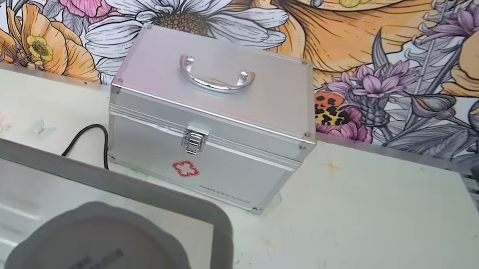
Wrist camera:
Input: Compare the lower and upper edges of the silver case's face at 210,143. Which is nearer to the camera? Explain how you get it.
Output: Normal (right, down, forward): (-0.08, 0.67, -0.74)
Result: The upper edge
